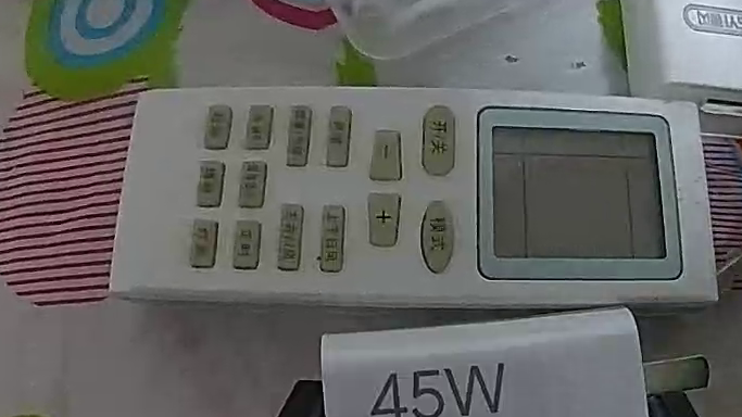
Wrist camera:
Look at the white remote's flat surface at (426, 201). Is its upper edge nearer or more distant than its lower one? more distant
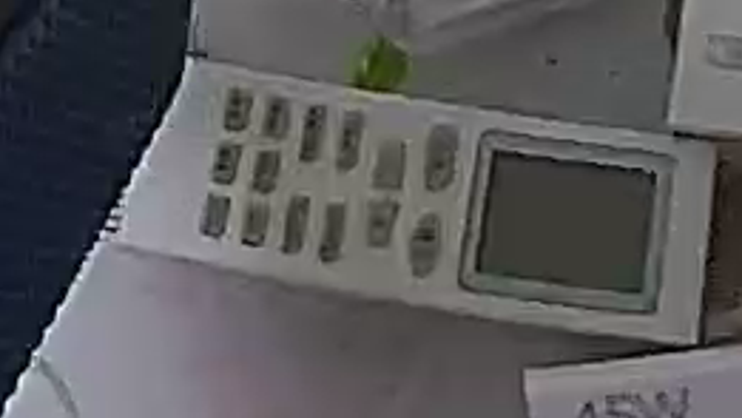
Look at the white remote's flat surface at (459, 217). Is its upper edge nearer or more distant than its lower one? more distant
